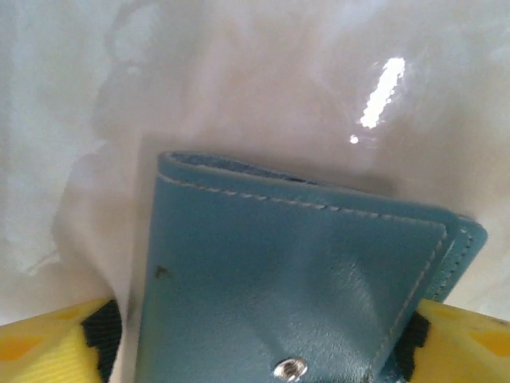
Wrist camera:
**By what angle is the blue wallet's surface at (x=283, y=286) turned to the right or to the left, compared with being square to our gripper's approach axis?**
to the right by 2 degrees

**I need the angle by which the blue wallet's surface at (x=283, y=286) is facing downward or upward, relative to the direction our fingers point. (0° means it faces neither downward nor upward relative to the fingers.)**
upward by 3 degrees

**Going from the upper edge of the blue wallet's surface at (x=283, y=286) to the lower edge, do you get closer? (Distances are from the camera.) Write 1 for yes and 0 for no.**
0

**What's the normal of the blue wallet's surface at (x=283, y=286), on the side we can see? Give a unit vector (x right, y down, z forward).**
x=0.04, y=0.38, z=-0.93

